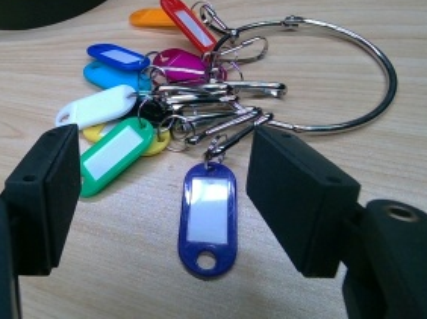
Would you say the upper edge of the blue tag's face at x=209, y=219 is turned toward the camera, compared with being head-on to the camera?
No.

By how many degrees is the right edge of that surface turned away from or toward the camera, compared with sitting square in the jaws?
Toward by 12°.

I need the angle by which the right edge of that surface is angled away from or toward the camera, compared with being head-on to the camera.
Toward by 1°.

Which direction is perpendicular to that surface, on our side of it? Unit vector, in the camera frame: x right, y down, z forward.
[-0.02, -0.55, -0.83]

